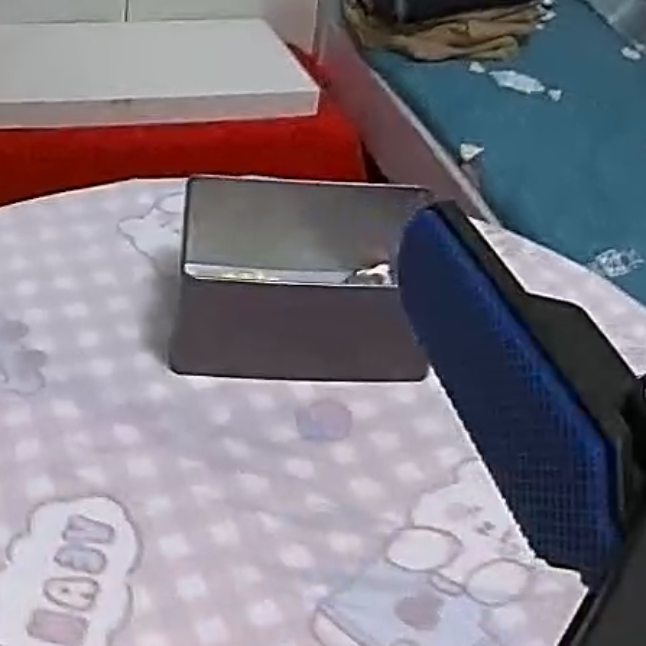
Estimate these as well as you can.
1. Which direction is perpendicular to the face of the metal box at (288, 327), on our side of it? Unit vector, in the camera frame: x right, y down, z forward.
x=0.09, y=0.67, z=-0.74
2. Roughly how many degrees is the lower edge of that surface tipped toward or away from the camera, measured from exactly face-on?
42° away from the camera
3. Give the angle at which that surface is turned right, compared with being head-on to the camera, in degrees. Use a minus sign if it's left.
4
